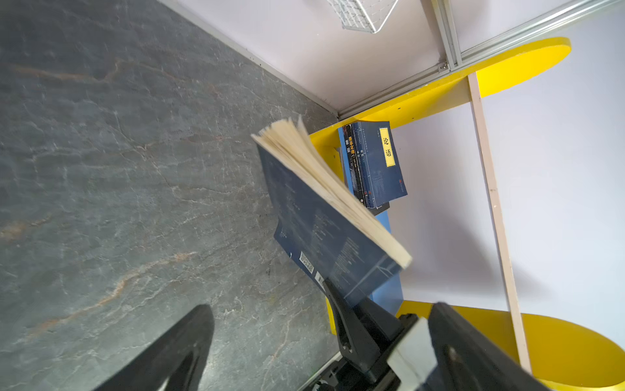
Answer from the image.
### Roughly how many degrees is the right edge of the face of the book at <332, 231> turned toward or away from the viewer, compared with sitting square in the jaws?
Toward the viewer by 45 deg.

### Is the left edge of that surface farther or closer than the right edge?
Farther.

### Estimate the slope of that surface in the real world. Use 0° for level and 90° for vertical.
68 deg.

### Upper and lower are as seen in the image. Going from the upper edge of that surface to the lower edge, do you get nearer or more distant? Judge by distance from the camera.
More distant.

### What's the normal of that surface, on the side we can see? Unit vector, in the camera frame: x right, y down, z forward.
[-0.70, 0.57, -0.43]

